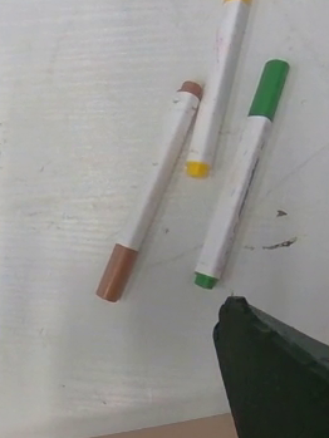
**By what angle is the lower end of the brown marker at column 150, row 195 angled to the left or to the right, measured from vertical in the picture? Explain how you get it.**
Ends: lower column 106, row 300; upper column 197, row 83
Result: left by 23 degrees

